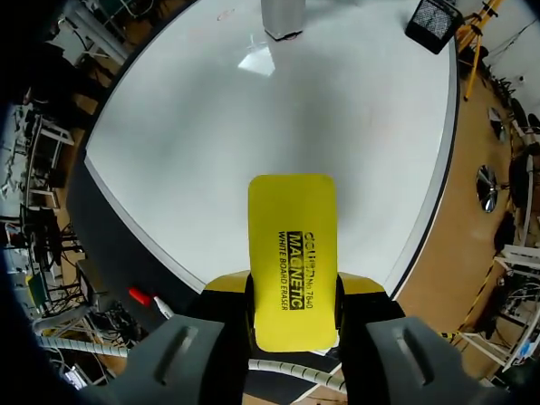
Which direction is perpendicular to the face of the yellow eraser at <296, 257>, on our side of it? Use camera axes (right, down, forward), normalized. (-0.09, -0.24, -0.97)
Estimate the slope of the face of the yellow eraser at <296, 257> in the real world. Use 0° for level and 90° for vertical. 12 deg
